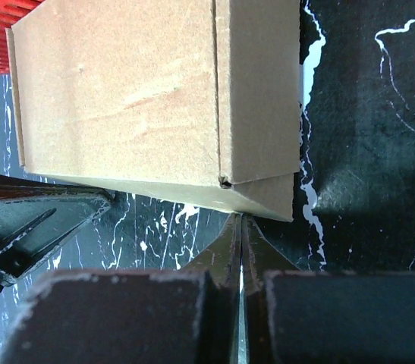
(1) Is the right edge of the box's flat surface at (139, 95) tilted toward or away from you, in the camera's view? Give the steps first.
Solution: Normal (right, down, forward): [-0.69, 0.09, -0.72]
Result: toward me
